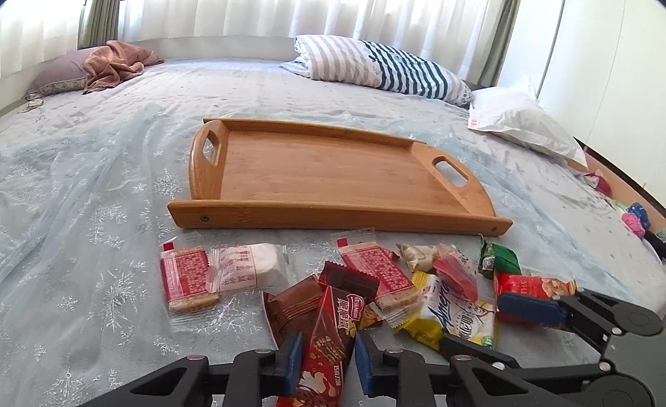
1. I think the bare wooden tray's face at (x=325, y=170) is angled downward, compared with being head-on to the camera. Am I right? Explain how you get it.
Normal (right, down, forward): [0.20, -0.85, -0.49]
Result: No
